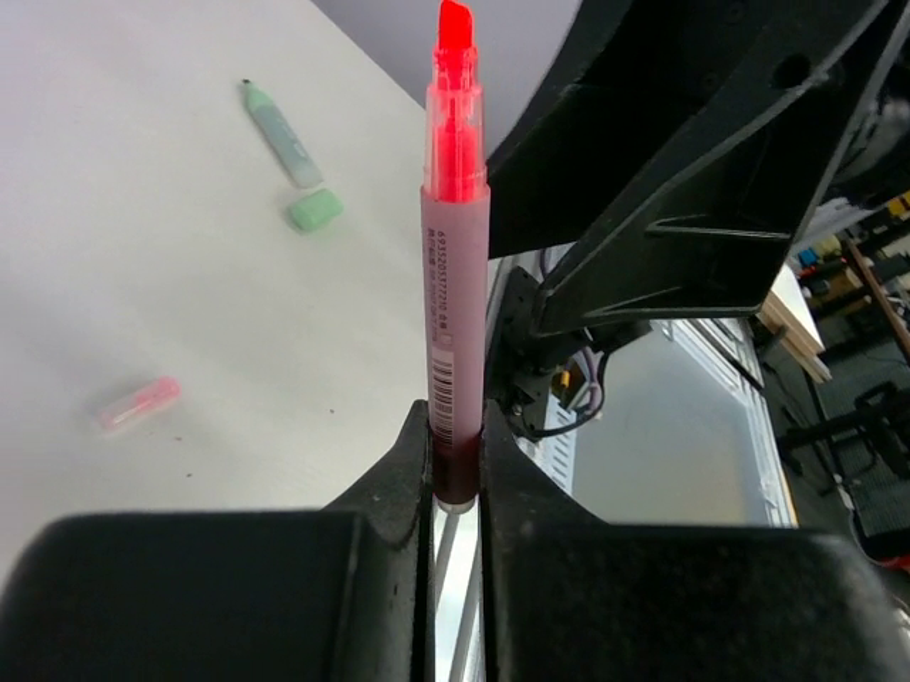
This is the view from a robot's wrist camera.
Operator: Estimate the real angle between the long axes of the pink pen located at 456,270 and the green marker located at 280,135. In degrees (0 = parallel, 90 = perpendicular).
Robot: 50°
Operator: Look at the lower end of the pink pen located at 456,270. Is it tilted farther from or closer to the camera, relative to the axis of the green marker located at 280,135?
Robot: farther
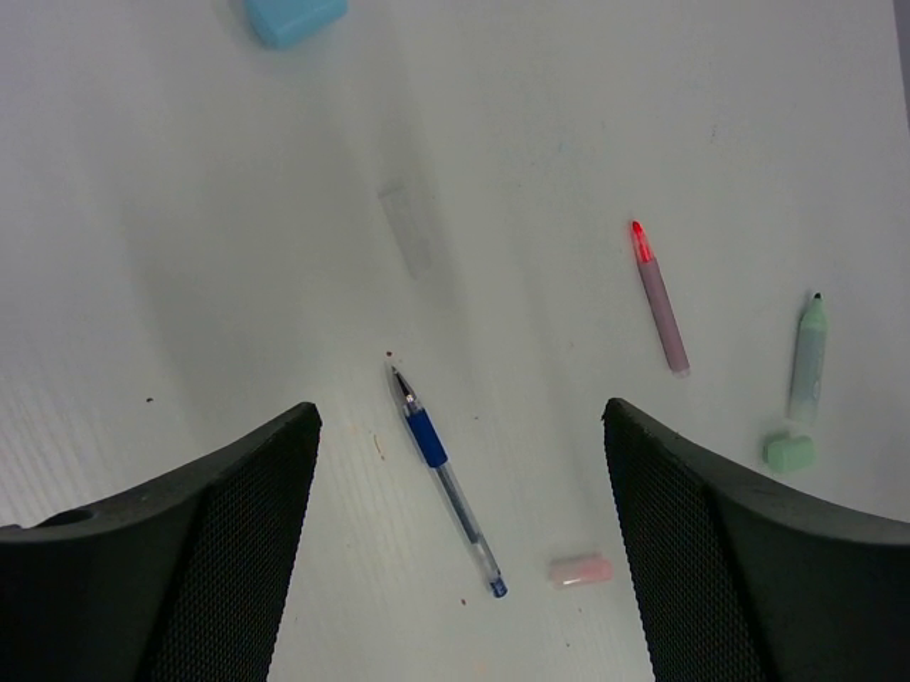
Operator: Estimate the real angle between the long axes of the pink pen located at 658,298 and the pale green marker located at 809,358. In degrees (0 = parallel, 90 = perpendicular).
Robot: 36°
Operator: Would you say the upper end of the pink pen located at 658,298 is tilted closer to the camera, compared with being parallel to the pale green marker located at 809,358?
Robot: yes
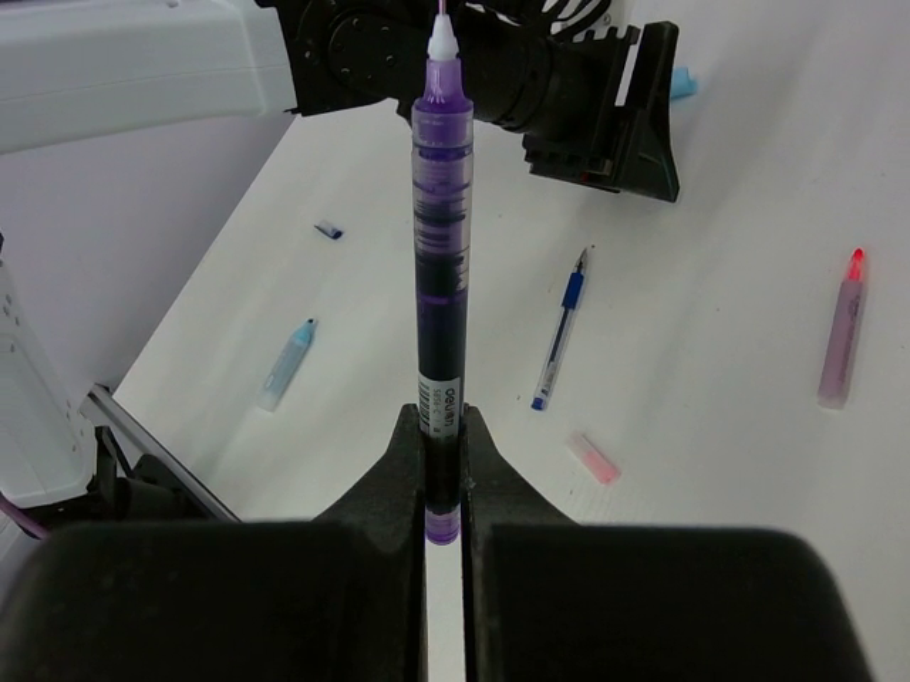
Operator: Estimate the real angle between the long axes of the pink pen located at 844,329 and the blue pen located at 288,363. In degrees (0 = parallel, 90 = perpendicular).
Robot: 8°
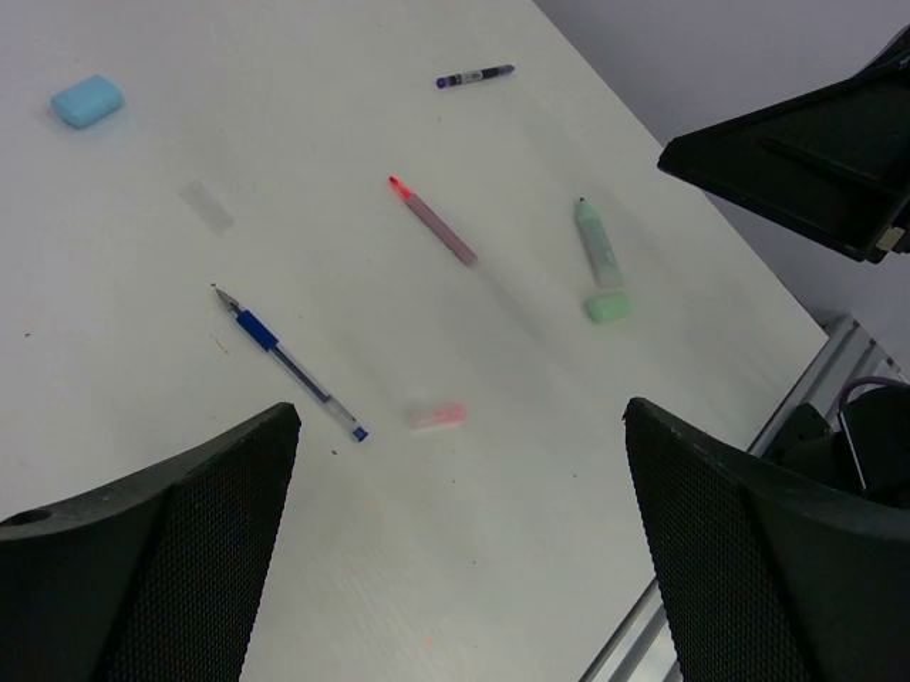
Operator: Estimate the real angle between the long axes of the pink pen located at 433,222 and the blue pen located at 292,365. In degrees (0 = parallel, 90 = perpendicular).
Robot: 5°
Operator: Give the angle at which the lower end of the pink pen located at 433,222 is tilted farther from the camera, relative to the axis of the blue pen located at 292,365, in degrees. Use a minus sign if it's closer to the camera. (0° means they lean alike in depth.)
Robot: -5
